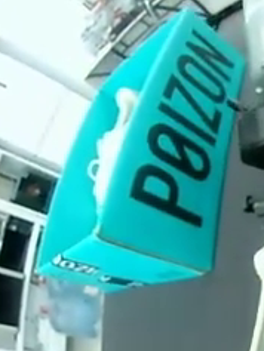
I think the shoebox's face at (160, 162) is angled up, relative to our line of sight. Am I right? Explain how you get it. Normal (right, down, forward): (0.49, -0.31, -0.81)
Result: yes
